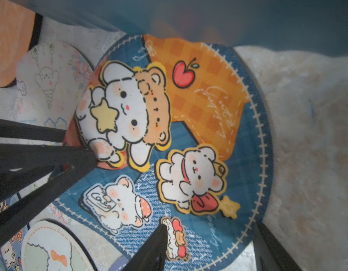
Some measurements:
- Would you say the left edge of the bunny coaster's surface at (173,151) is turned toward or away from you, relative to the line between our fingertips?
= away
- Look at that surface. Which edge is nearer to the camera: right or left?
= right
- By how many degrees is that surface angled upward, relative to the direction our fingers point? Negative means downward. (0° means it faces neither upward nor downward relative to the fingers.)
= 19
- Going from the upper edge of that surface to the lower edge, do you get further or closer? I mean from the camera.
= further
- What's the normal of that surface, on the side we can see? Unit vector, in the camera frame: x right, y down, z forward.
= (-0.54, 0.08, -0.84)
